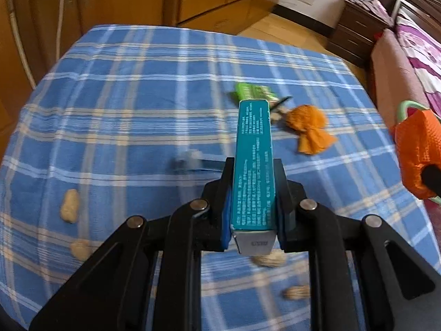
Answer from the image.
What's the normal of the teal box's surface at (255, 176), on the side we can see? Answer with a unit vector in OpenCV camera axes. (-0.16, -0.60, -0.78)
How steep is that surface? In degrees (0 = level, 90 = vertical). 19°
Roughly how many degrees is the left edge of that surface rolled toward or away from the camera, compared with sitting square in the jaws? 3° away
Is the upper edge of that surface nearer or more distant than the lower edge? more distant
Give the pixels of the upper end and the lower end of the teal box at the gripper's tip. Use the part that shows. (253, 99) and (255, 255)
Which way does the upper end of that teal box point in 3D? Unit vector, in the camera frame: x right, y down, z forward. (0.10, -0.81, 0.58)
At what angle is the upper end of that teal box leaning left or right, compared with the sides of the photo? 1° left
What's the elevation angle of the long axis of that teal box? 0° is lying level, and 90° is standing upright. 7°
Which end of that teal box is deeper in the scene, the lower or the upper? upper
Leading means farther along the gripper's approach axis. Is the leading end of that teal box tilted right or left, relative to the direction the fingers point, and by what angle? 1° left
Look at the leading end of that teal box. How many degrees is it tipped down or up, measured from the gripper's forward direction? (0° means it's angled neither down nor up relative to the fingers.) 24° up
